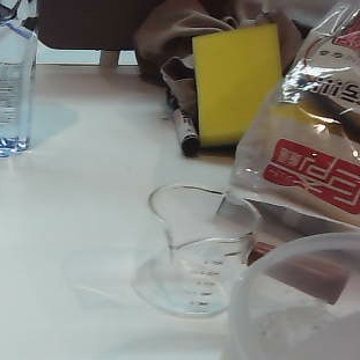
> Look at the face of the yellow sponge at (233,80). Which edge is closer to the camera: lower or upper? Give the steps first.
Normal (right, down, forward): (0.04, -0.39, -0.92)
Result: the lower edge
